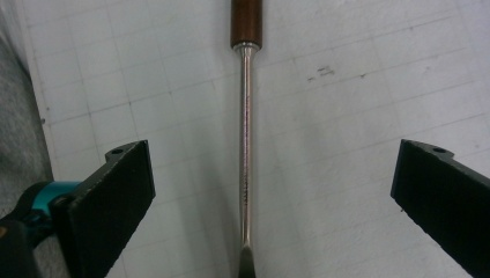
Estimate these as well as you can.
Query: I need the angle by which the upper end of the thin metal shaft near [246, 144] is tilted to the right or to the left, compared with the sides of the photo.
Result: 0°
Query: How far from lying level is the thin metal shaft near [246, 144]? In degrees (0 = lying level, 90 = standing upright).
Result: 1°
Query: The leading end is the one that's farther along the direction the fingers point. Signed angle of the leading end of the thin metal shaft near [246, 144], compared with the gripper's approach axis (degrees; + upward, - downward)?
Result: 68
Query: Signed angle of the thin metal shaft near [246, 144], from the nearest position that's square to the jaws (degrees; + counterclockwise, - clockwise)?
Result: 0
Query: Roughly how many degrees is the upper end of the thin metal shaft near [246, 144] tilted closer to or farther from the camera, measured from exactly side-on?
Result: farther from the camera by 3°
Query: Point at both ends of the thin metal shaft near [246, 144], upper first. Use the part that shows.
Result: [246, 43] and [245, 247]
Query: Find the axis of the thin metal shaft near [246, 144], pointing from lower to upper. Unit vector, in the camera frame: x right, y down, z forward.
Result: x=0.01, y=-1.00, z=0.06
